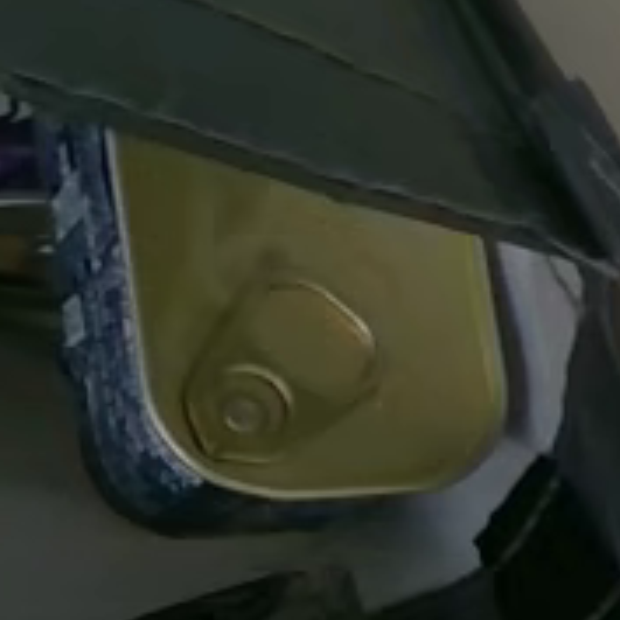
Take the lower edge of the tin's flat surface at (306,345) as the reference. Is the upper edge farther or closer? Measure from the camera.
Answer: Farther
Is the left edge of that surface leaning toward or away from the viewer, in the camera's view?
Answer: Toward
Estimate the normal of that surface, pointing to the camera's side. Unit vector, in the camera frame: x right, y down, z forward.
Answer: x=0.25, y=-0.36, z=-0.90
